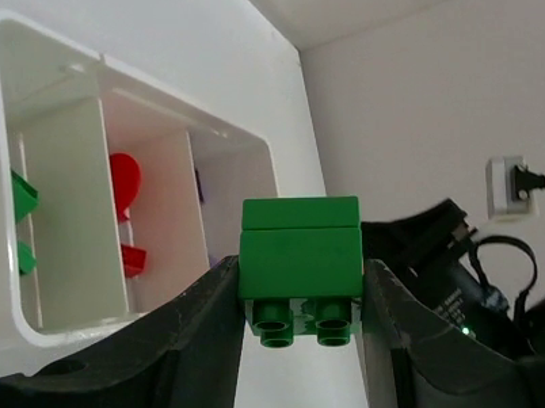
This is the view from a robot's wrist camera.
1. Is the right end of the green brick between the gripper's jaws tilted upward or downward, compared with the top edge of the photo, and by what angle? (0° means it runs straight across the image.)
2° up.
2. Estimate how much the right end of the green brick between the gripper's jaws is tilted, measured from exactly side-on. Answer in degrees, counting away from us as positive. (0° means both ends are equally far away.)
-2
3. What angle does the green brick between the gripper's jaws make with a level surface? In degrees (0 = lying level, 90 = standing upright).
68°.
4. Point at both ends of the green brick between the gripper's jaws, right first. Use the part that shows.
(359, 212) and (241, 215)
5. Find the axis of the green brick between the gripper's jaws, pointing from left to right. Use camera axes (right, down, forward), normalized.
x=1.00, y=-0.03, z=-0.09
